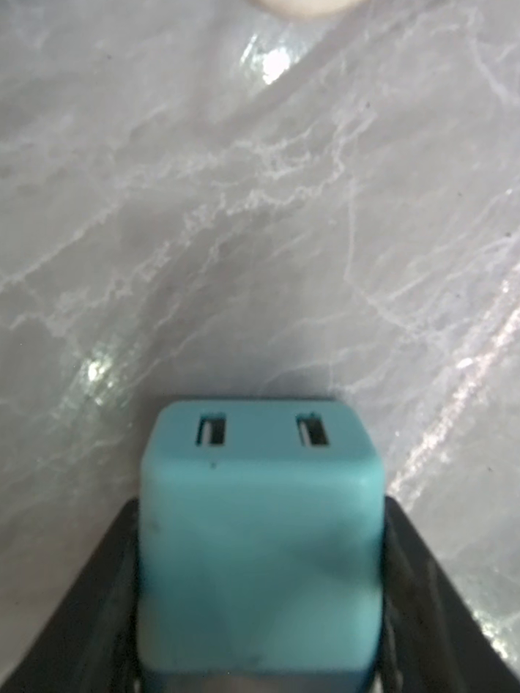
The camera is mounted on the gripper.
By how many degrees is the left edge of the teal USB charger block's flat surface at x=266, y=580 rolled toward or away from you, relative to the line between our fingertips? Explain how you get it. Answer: Normal (right, down, forward): [0.05, 0.17, -0.98]
Line between the fingertips: [1.00, 0.00, -0.01]
Result: toward by 4 degrees
